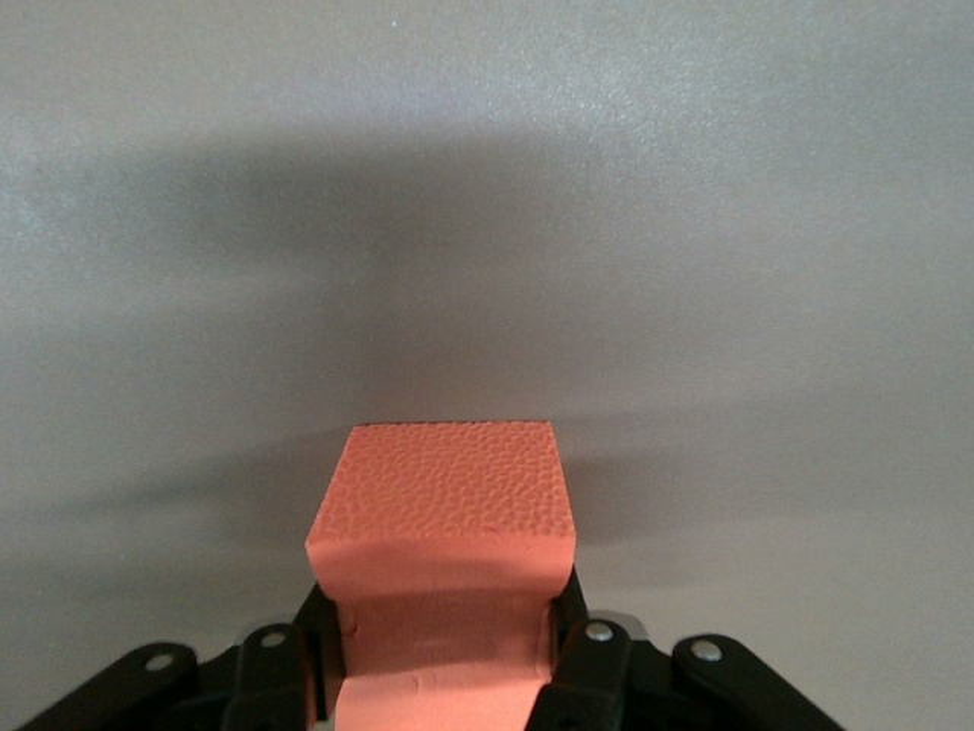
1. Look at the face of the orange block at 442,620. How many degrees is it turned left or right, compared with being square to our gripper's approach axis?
2° right
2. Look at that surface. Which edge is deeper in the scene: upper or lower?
lower
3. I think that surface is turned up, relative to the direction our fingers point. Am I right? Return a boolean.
false
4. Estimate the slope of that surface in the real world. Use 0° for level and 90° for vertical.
2°
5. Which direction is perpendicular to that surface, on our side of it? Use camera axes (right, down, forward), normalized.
(0.03, 0.35, -0.94)
